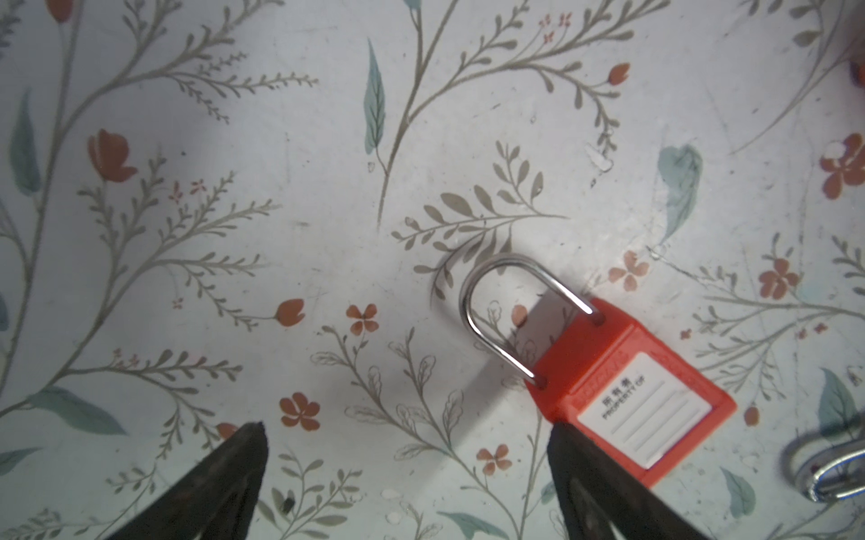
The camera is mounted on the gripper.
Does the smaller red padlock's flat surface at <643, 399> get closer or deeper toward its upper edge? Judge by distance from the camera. Closer.
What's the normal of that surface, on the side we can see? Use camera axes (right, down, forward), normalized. x=0.05, y=0.27, z=-0.96
